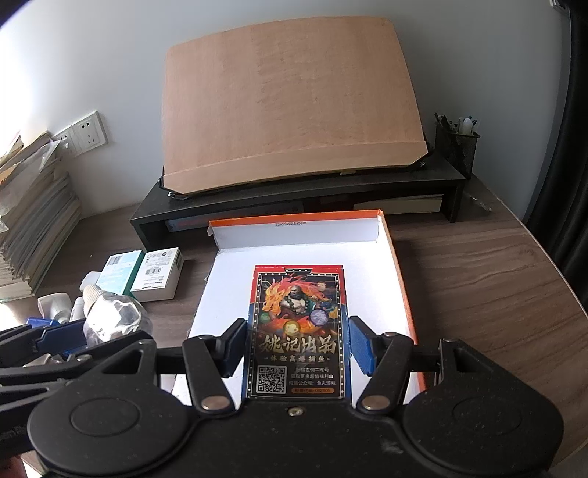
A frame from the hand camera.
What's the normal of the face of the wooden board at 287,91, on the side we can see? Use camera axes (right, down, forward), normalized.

x=-0.05, y=0.10, z=-0.99

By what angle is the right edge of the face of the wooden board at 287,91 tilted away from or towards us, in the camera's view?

5° towards

